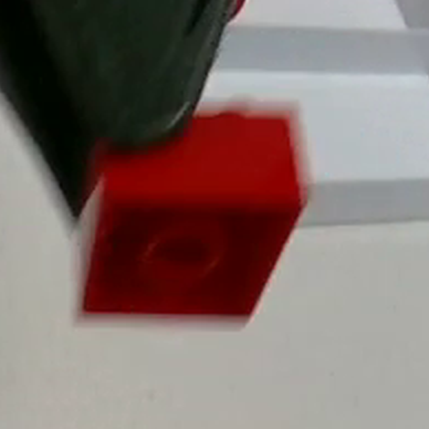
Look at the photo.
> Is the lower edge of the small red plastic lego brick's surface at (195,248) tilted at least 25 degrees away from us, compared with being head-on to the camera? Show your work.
Normal (right, down, forward): x=0.14, y=0.56, z=-0.82
Result: Yes
